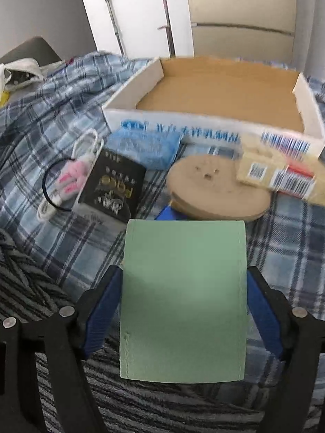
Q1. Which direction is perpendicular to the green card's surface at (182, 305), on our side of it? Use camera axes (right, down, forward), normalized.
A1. x=-0.12, y=-0.40, z=-0.91

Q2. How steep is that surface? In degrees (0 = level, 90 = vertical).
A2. 6 deg

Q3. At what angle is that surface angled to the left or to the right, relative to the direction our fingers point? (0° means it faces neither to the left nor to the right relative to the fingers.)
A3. left by 3 deg

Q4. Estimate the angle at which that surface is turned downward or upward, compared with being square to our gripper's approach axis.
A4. up by 39 deg

